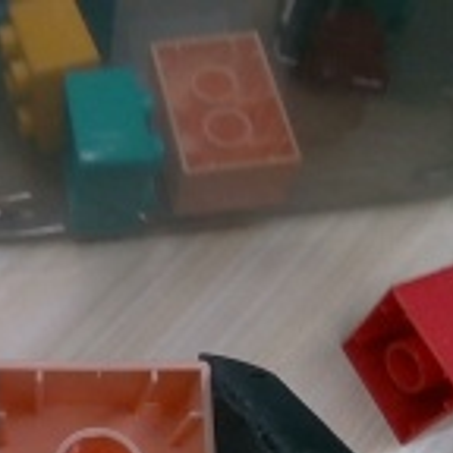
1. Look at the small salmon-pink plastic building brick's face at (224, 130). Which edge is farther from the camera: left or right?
right
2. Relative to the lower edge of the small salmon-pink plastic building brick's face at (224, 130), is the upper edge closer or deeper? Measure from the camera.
closer
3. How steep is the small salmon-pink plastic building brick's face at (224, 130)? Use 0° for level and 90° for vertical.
86°
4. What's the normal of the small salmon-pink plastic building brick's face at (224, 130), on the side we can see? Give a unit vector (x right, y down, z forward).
[0.21, 0.85, -0.48]
